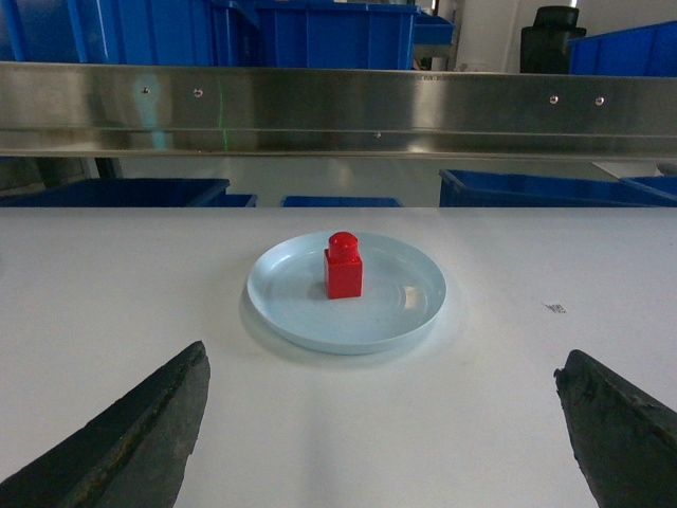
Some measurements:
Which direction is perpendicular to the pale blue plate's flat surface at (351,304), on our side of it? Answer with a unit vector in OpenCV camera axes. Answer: x=0.02, y=-0.84, z=-0.54
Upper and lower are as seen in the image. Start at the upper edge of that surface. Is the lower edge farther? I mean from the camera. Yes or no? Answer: No.
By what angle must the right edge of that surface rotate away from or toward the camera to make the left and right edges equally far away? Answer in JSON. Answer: {"turn": "toward", "degrees": 4}
